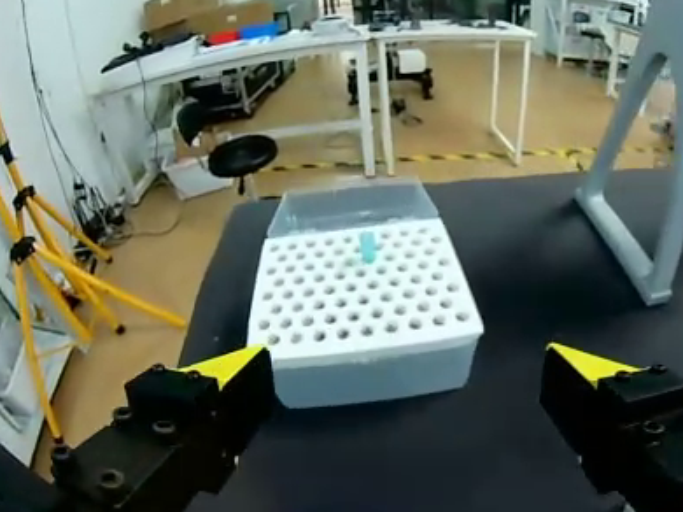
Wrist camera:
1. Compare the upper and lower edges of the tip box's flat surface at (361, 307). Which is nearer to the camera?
lower
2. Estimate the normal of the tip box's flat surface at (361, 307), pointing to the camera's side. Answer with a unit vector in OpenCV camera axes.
(-0.12, -0.73, -0.67)
